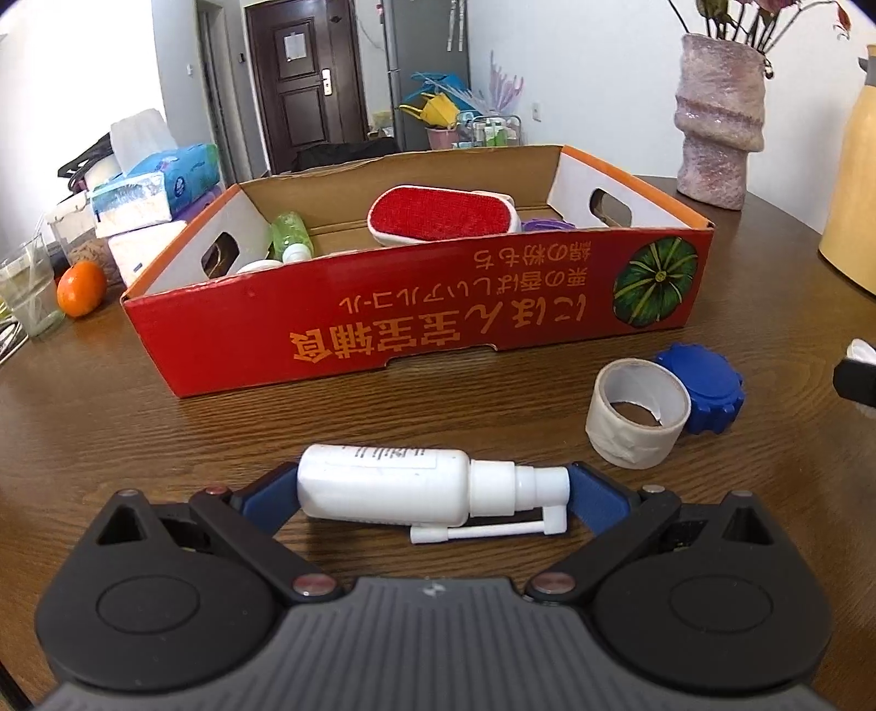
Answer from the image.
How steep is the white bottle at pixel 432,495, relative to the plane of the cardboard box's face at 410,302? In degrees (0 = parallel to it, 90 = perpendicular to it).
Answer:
13 degrees
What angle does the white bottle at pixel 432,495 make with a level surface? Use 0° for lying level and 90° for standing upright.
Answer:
10 degrees
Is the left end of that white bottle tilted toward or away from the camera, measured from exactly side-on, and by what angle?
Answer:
3 degrees toward the camera
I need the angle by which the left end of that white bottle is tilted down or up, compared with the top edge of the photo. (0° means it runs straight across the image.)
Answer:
7 degrees up
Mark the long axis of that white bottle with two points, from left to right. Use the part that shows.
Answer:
297,474 and 568,506
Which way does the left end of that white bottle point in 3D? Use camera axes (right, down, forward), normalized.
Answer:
[-0.99, -0.13, -0.02]
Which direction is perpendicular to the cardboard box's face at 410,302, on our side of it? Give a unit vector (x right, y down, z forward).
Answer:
[0.15, 0.66, -0.74]
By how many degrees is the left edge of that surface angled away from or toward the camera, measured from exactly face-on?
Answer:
7 degrees toward the camera
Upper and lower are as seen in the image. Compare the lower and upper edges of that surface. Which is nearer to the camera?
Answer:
the upper edge
